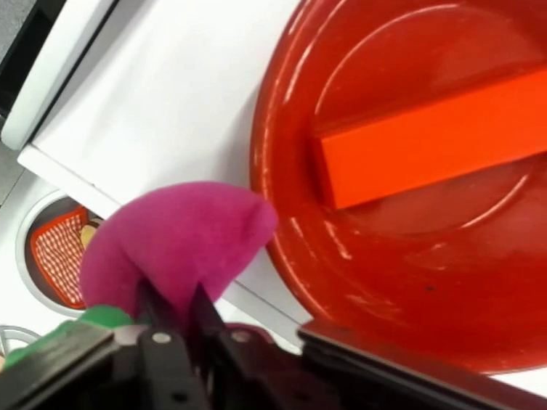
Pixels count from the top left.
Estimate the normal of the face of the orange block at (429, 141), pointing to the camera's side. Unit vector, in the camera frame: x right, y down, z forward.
[0.16, 0.30, -0.94]
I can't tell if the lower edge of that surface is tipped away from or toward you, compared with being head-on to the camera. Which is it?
away from me
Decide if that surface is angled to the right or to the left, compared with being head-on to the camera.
to the right
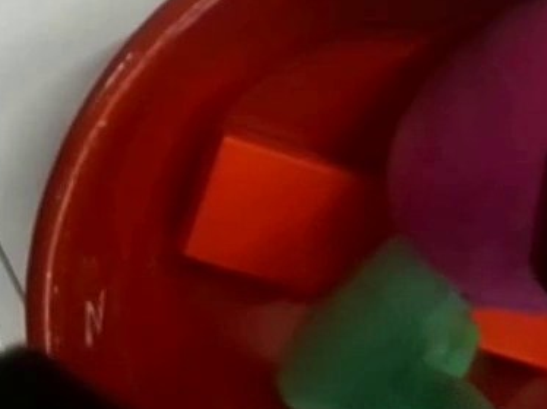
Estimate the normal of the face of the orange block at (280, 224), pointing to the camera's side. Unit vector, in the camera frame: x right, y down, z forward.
[0.14, 0.27, -0.95]
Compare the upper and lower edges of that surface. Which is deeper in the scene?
the lower edge
